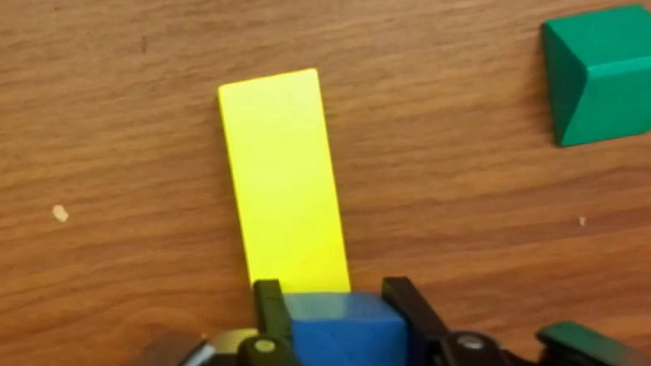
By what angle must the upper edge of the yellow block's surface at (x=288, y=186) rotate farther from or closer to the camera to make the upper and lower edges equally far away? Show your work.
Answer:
Normal (right, down, forward): (0.12, -0.03, -0.99)
Result: turn it 1° closer to the camera
